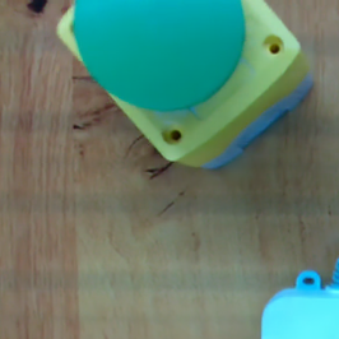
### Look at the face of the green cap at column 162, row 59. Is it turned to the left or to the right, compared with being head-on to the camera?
Left.

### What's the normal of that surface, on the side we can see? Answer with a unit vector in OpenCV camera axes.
(-0.30, 0.02, -0.95)

